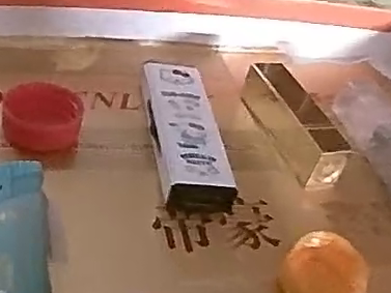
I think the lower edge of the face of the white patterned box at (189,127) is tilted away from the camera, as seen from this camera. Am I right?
nope
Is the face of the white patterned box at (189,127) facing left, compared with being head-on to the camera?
nope
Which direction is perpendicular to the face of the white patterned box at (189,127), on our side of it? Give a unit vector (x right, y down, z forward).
[0.25, -0.76, -0.60]
